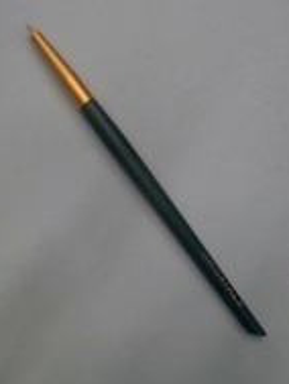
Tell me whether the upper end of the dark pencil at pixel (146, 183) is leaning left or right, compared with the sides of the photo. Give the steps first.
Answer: Ends: upper (29, 27); lower (260, 337)
Result: left
